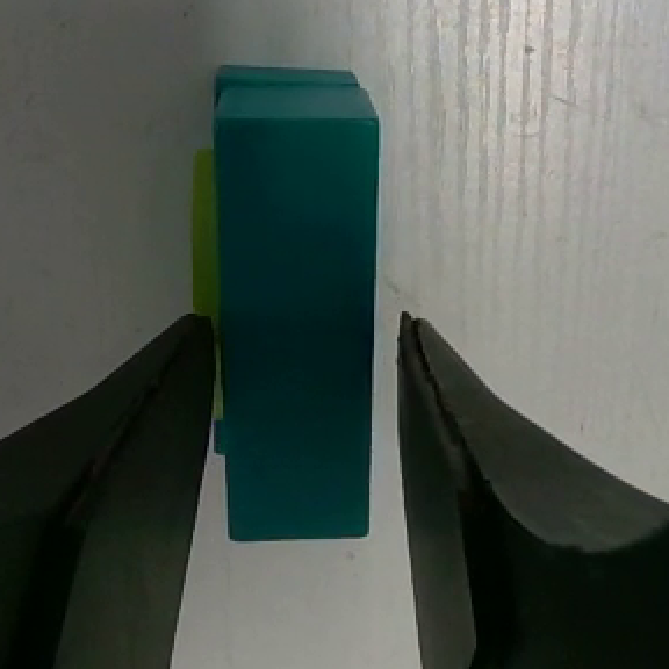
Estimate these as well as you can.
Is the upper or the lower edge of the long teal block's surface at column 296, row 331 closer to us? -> The upper edge
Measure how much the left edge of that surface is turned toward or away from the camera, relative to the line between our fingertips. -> Toward the camera by 5 degrees
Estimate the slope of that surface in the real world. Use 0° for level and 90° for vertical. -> 1 degree
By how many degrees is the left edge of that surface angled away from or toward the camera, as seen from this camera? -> Toward the camera by 2 degrees
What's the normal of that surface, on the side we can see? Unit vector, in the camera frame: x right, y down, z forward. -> [0.07, 0.45, -0.89]
